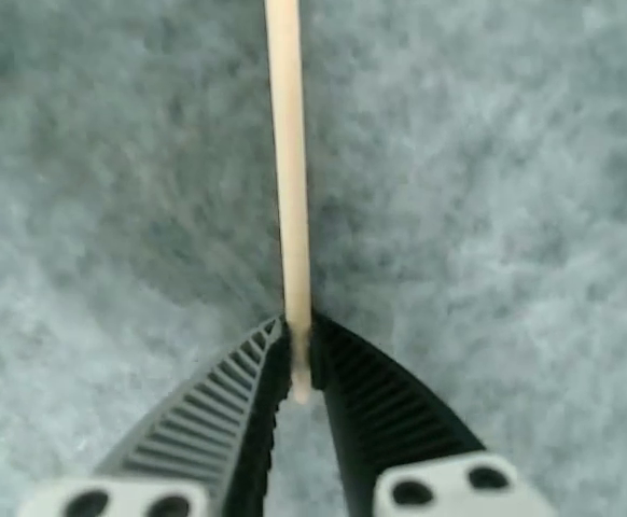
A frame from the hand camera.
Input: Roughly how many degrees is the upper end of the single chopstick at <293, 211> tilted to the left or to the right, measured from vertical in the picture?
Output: 3 deg left
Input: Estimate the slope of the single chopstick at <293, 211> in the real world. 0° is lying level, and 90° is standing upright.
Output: 0 deg
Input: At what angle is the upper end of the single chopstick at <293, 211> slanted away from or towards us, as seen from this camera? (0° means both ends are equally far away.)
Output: 21 deg towards
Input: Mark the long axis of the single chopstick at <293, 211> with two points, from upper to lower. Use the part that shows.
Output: <281, 0> and <304, 403>
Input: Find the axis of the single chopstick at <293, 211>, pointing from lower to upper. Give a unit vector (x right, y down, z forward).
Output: (-0.04, -0.91, -0.40)
